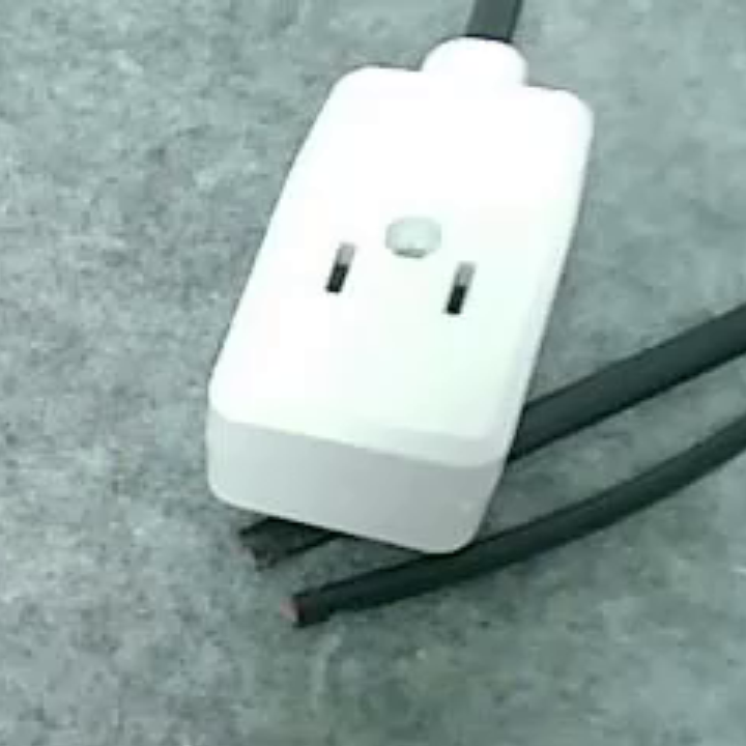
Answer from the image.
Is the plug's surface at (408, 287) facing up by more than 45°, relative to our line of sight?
No.
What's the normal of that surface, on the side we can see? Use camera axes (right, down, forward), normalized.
(0.10, -0.55, -0.83)
